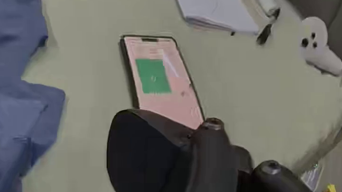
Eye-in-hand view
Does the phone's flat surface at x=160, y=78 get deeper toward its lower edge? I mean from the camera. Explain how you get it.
Normal (right, down, forward): x=0.43, y=-0.57, z=-0.70
Result: no
